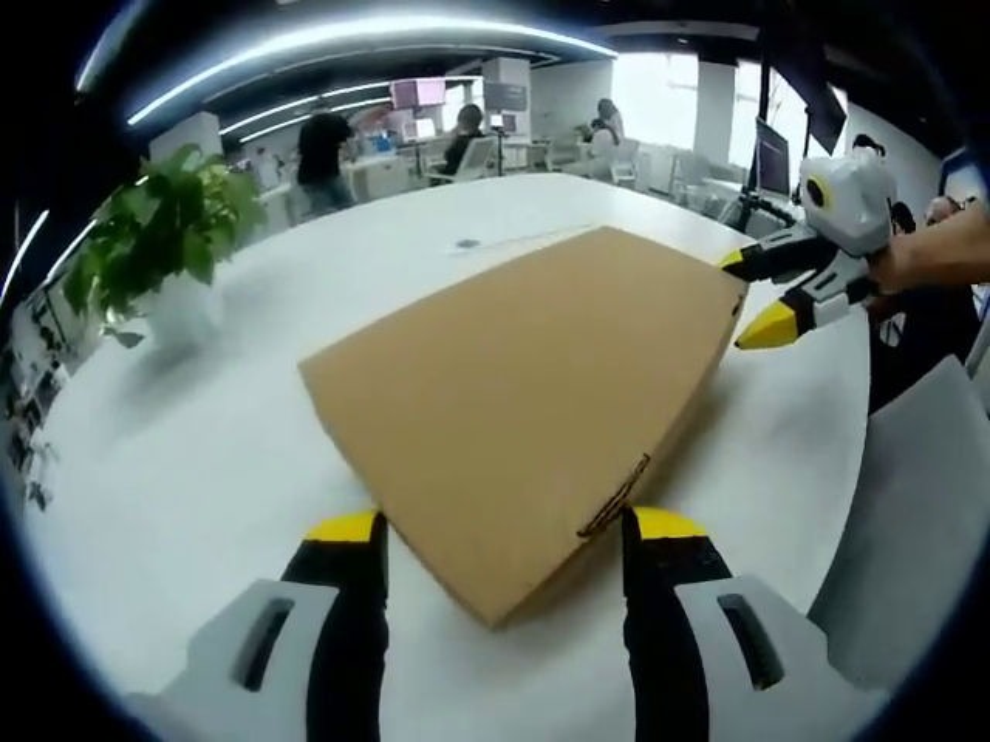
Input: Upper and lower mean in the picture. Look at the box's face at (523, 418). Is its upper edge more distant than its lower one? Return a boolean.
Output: true
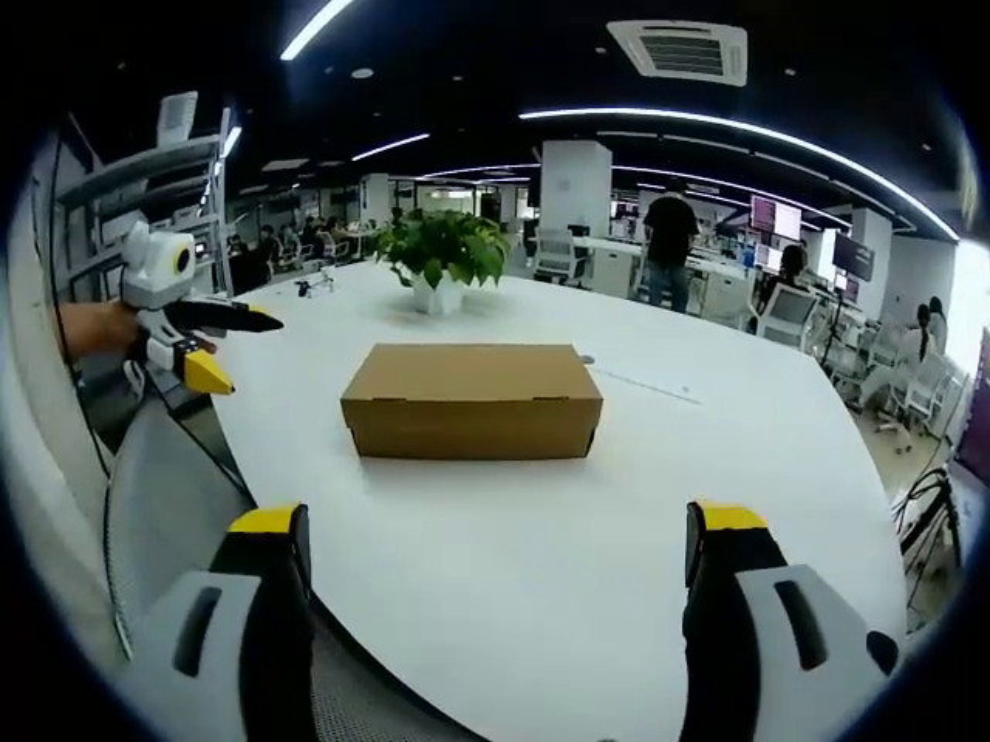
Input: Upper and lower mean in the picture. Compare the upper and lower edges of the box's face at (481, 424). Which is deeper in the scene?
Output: the lower edge
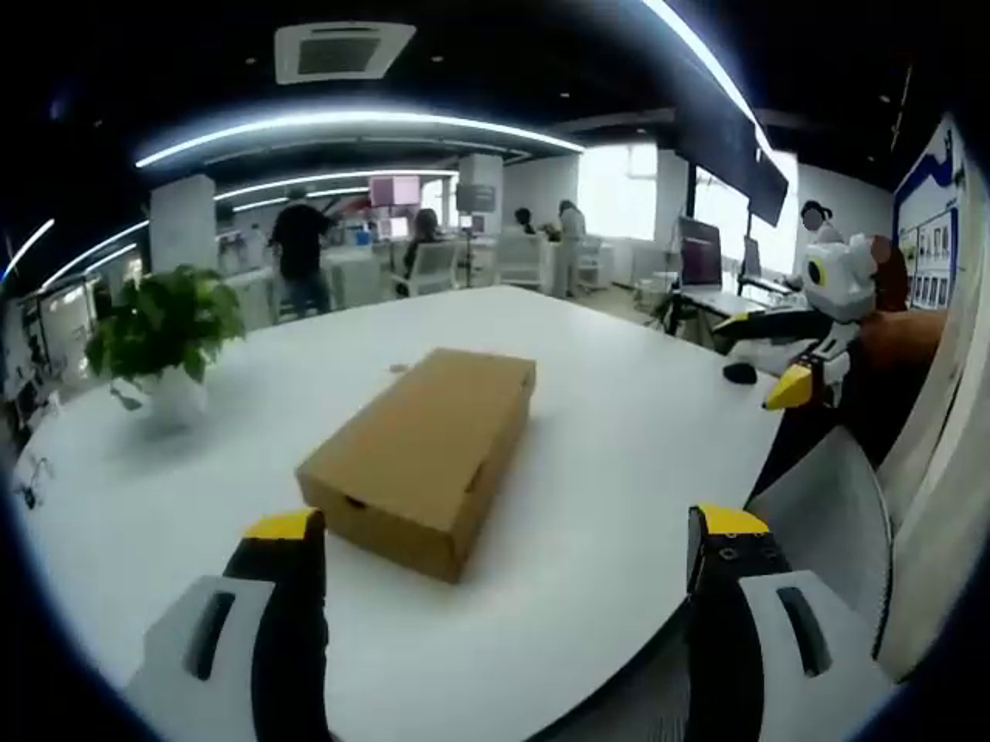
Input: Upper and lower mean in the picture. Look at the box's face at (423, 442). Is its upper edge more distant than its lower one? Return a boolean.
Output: true
